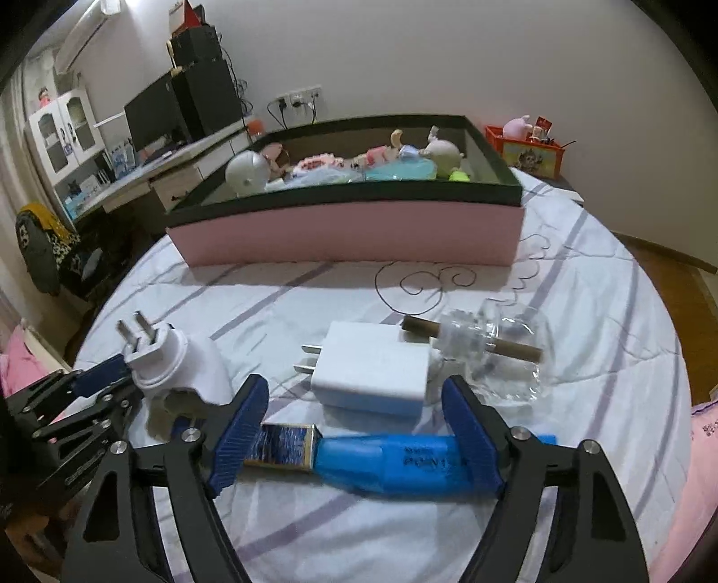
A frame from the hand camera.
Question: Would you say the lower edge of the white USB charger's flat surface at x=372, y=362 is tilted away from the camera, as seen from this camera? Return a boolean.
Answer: False

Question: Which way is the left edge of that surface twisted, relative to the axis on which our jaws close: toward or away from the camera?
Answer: Away.

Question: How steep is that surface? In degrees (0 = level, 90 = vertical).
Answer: 1 deg.

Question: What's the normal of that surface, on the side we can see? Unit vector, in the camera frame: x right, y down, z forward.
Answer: x=-0.14, y=-0.71, z=-0.69

